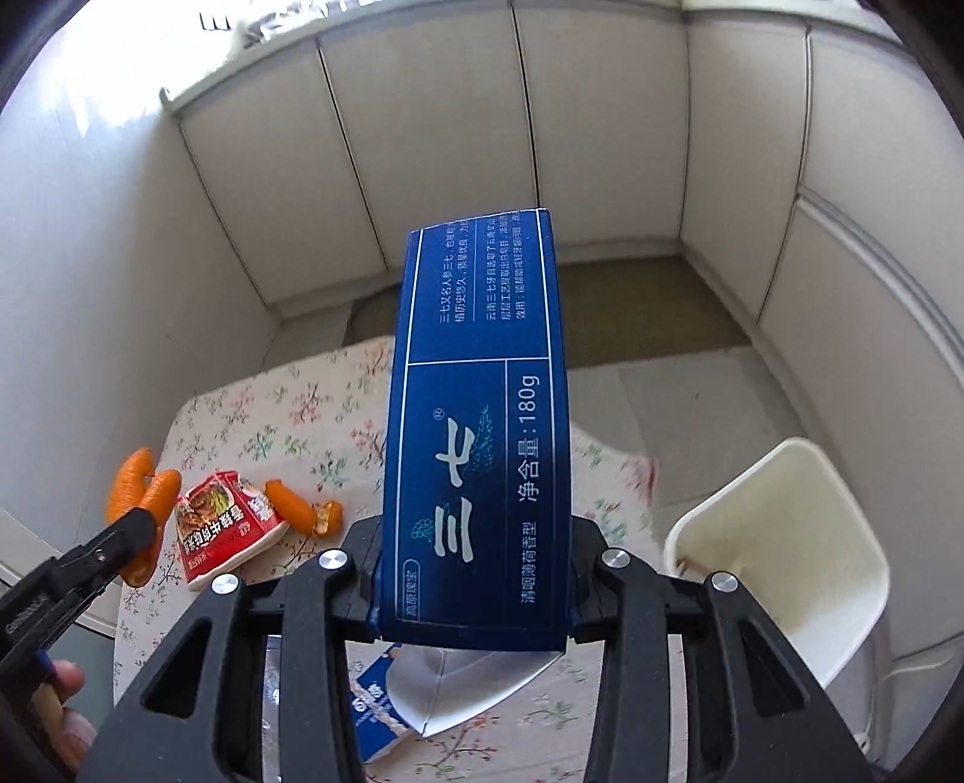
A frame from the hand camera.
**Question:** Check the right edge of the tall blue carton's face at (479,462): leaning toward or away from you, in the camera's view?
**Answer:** toward

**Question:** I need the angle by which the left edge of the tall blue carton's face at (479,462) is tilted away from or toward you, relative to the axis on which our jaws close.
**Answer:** away by 9°

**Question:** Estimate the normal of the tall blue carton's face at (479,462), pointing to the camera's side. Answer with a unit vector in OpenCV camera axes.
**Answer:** x=-0.13, y=-0.31, z=-0.94

